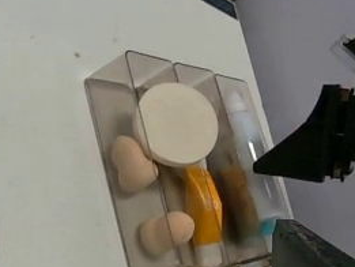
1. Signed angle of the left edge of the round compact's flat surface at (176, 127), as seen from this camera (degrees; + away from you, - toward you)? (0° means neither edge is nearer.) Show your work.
Normal (right, down, forward): [0.39, -0.33, -0.86]
Result: -24
